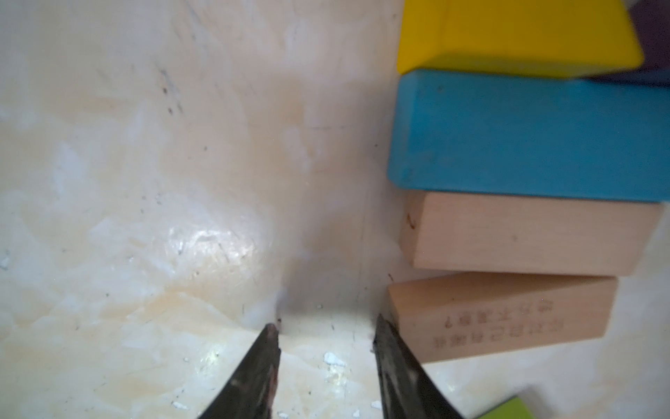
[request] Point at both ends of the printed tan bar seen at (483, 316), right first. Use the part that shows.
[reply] (632, 304) and (383, 325)
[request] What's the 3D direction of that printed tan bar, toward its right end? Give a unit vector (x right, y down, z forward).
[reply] [1.00, -0.08, 0.00]
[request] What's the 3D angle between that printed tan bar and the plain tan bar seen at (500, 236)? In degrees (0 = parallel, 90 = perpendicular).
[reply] 8°
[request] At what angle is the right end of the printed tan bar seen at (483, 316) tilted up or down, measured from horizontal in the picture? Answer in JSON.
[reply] {"direction": "up", "degrees": 5}
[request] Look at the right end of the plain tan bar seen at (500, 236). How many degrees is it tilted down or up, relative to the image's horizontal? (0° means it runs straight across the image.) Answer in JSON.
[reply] {"direction": "down", "degrees": 2}
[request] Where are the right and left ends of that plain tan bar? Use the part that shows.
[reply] (668, 241) and (400, 232)
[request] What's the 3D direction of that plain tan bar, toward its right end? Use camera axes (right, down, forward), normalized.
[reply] [1.00, 0.03, 0.07]
